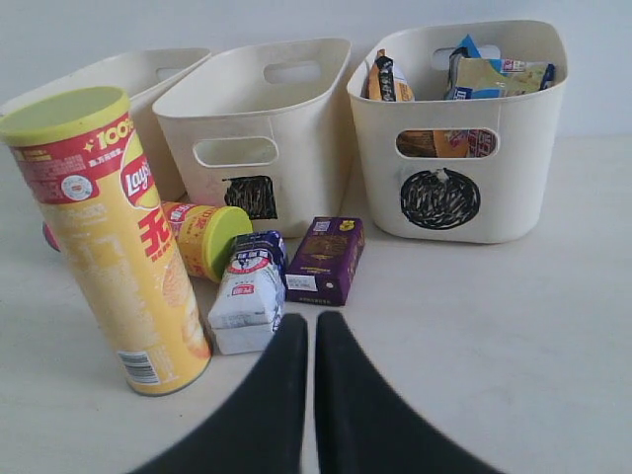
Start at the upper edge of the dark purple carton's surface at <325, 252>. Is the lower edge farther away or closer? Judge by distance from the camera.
Closer.

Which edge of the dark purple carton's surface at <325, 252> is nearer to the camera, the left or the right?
The right edge.

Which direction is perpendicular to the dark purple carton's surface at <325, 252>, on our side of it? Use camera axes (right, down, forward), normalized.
x=-0.19, y=-0.80, z=-0.57

